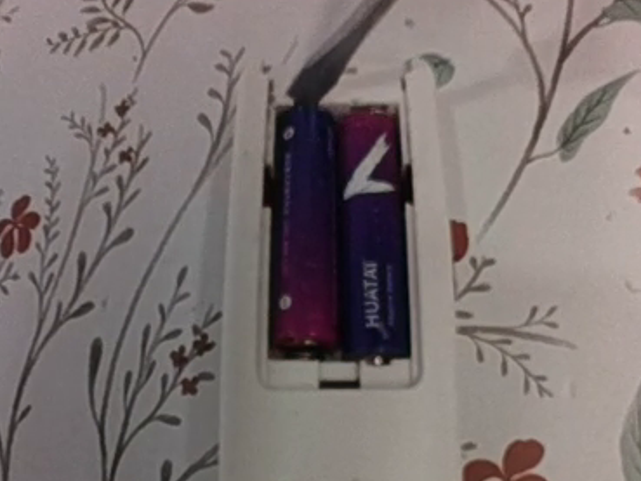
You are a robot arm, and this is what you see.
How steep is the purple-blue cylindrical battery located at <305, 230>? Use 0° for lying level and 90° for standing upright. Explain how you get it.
Ends: upper <305, 106>; lower <306, 353>
Axis, lower to upper (right, down, forward): (-0.01, -0.91, 0.42)
Up: (-0.15, -0.29, -0.94)
Result: 7 degrees.
